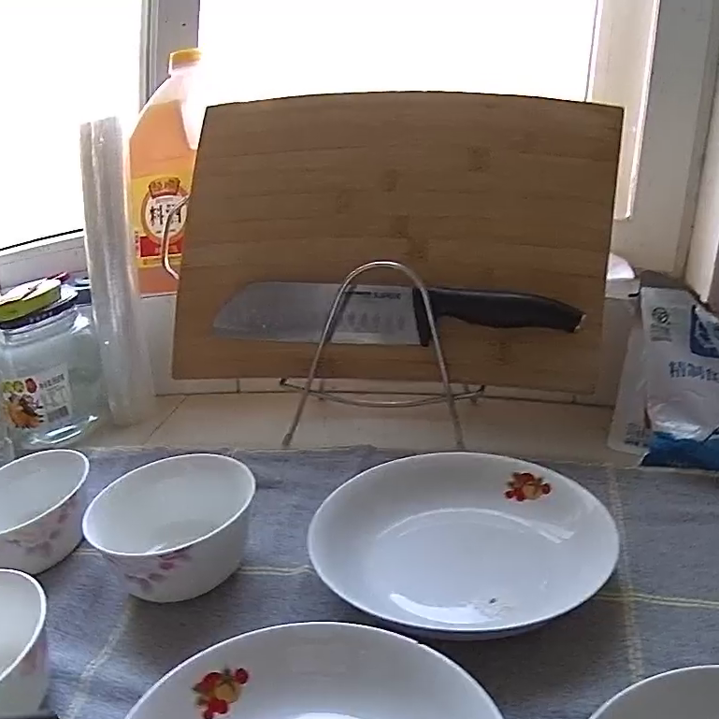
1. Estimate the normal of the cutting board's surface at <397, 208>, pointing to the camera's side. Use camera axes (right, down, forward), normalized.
[-0.22, -0.05, -0.97]
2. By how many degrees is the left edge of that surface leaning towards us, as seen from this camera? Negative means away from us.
-10
